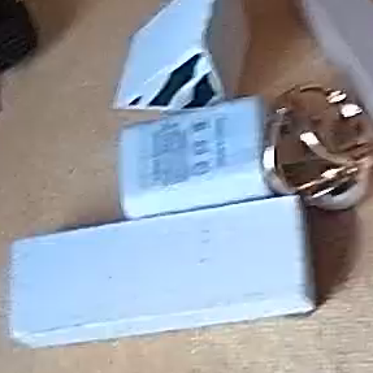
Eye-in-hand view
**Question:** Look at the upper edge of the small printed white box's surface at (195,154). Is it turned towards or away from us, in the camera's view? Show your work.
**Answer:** Normal (right, down, forward): x=-0.34, y=-0.38, z=-0.86
Result: Away

